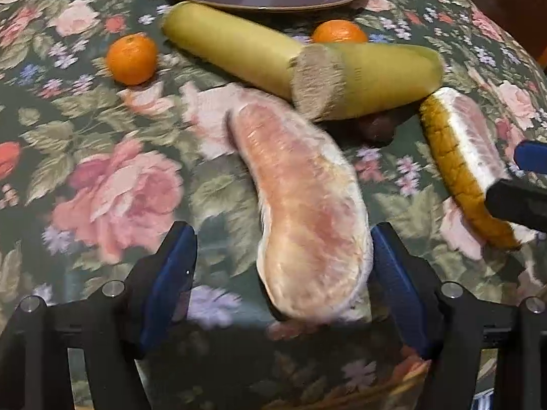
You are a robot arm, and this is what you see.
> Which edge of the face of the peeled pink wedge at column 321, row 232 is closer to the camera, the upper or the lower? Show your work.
Normal (right, down, forward): (0.03, -0.55, -0.84)
Result: The lower edge
